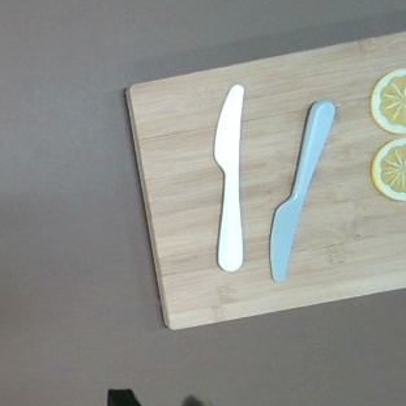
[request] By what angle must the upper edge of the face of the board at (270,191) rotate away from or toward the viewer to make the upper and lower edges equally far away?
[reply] turn it away from the viewer by 3°
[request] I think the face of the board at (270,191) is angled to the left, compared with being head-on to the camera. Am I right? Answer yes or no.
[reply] no
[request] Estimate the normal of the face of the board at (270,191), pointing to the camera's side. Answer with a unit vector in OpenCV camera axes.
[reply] [0.37, 0.07, -0.93]
